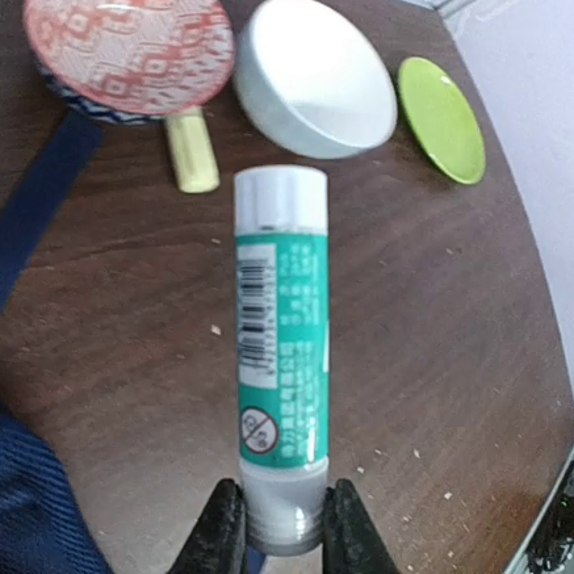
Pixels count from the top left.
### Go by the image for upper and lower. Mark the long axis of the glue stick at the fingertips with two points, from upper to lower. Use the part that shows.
(284, 166) and (283, 555)

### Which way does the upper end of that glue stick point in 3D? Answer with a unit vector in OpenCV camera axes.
(0.00, -1.00, -0.03)

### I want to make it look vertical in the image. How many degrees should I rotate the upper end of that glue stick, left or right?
0°.

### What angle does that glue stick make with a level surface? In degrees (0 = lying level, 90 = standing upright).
11°.

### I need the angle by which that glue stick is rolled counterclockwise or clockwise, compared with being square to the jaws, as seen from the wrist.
0°.

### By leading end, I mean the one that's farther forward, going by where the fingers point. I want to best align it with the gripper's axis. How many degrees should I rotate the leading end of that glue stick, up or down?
Turn it 65° down.

